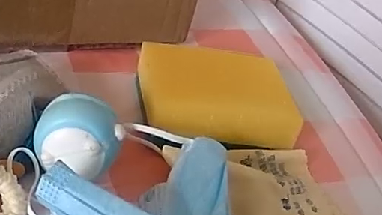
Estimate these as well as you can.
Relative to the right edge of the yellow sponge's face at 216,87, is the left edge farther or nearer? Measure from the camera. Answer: nearer
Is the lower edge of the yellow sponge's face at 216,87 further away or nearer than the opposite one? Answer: nearer
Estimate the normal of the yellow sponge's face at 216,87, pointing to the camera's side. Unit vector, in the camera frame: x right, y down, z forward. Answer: (0.26, -0.75, -0.60)
